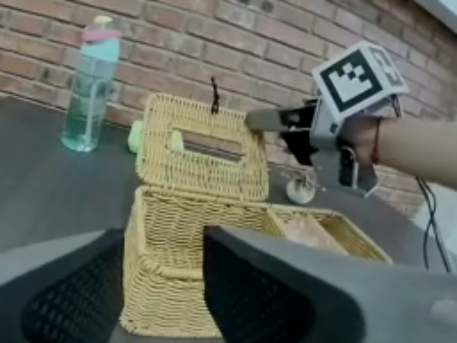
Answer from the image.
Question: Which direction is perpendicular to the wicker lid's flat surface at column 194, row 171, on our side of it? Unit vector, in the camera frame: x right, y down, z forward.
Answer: x=0.42, y=-0.15, z=-0.89

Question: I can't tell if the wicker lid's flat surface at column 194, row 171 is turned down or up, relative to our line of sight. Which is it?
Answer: Up.

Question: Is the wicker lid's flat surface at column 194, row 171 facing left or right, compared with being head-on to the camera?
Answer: Right.

